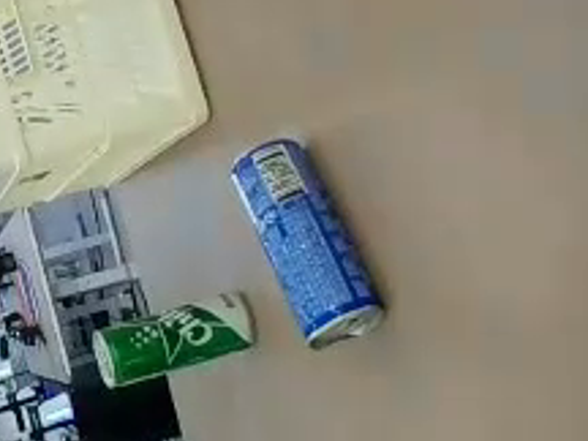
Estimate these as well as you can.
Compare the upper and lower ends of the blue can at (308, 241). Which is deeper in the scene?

upper

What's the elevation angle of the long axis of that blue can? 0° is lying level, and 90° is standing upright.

1°

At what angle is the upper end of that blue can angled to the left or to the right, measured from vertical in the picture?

left by 25°

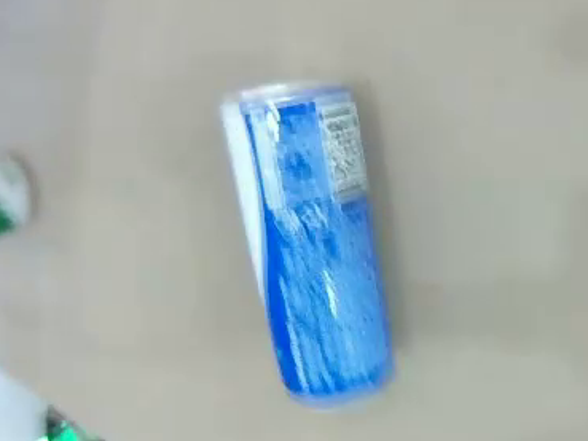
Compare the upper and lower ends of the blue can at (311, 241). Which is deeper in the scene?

lower

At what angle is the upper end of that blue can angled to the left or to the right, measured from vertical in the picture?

left by 13°

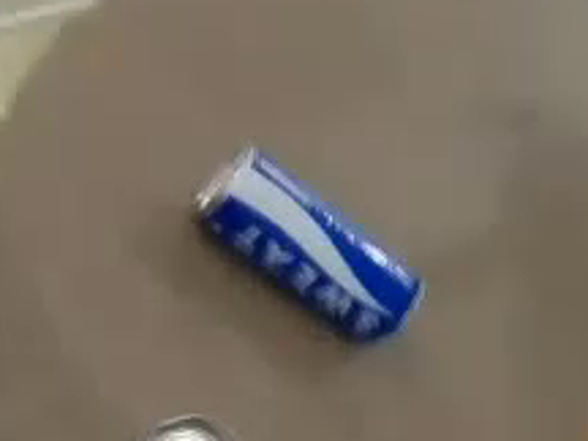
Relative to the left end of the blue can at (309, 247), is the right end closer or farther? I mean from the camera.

farther

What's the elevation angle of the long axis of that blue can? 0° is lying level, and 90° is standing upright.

1°

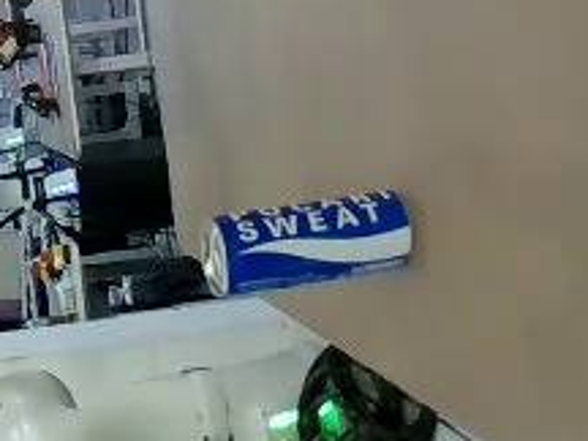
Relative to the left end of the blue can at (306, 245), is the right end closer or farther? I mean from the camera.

farther

